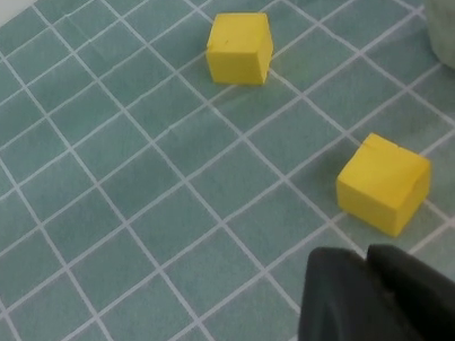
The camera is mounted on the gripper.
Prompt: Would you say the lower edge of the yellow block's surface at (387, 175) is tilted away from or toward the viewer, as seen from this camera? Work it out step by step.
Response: Normal (right, down, forward): [-0.18, -0.48, -0.86]
Result: Toward.

